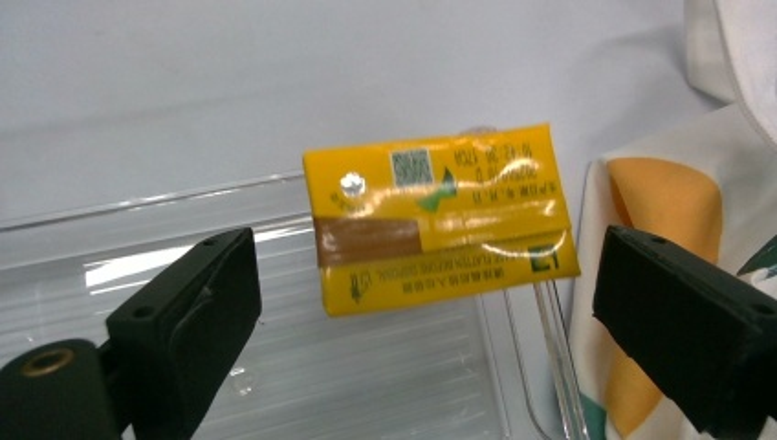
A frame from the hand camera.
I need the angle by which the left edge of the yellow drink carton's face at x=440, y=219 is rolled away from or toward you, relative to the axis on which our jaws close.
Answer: Toward me by 5°
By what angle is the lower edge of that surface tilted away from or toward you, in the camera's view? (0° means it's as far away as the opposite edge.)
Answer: Toward me by 4°
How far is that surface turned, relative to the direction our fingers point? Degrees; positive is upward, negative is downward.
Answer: 22
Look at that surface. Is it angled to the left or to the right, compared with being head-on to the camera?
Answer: To the right
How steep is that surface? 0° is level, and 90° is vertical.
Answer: 4°
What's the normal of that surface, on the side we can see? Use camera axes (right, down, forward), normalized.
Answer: (0.09, -0.07, -0.99)
